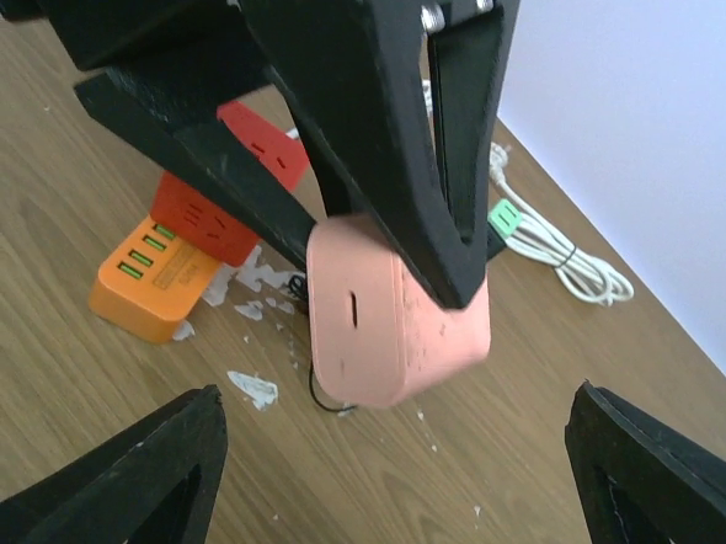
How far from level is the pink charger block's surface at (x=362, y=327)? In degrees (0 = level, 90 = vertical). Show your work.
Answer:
Normal (right, down, forward): x=-0.51, y=0.09, z=-0.85
Up: x=0.50, y=-0.49, z=-0.72
Result: 72 degrees
